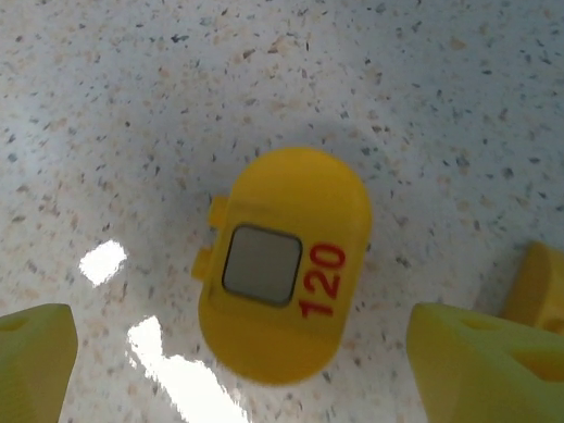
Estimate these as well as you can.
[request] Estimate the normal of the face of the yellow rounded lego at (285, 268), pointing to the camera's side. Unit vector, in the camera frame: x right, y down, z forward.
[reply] [-0.04, 0.00, -1.00]
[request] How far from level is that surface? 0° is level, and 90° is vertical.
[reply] 1°
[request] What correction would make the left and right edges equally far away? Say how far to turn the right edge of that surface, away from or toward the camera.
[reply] turn it away from the camera by 2°
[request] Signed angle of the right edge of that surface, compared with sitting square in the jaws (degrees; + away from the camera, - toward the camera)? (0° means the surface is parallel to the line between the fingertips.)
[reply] -8
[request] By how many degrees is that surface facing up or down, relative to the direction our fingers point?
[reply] up by 32°
